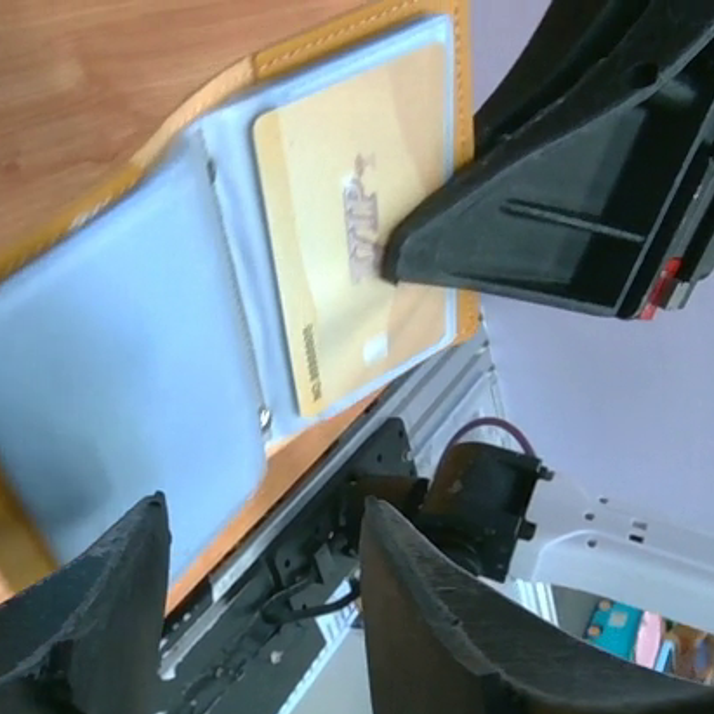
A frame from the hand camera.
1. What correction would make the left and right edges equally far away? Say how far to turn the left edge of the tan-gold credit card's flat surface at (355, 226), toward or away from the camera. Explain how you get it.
Normal (right, down, forward): x=0.61, y=0.45, z=-0.65
Result: Turn it away from the camera by 40°
